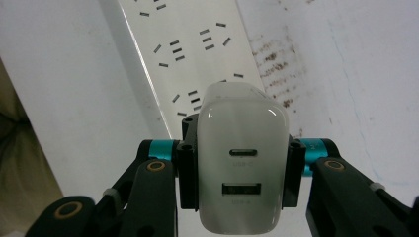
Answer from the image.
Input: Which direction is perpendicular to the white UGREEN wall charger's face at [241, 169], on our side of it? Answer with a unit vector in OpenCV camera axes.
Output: (-0.02, 0.24, -0.97)
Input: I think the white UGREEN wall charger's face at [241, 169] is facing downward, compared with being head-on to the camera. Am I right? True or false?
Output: True.
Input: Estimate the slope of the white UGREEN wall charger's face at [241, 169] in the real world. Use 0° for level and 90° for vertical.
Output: 7°.
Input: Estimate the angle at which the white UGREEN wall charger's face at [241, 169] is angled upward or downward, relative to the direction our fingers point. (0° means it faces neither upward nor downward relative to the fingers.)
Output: 4° up.
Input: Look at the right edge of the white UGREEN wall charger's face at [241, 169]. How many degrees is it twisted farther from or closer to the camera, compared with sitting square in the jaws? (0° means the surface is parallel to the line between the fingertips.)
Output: 2° closer.
